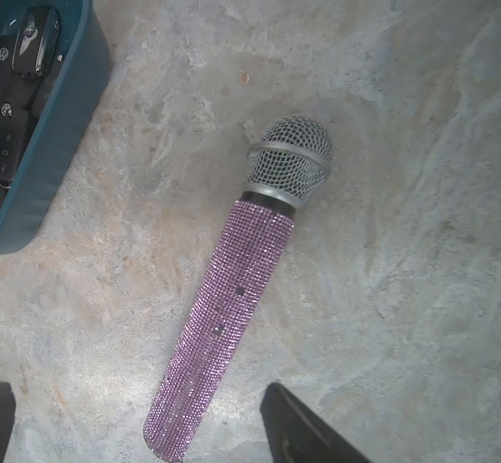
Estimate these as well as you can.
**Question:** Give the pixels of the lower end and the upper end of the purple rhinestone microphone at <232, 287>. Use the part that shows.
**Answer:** <156, 455> and <308, 117>

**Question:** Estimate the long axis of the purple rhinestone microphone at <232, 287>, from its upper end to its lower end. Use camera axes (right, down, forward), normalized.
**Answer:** x=-0.39, y=0.92, z=-0.01

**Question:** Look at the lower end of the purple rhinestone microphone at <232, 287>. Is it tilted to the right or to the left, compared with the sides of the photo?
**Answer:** left

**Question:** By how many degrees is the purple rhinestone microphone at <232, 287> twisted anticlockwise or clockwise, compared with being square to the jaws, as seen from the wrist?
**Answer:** 21° clockwise

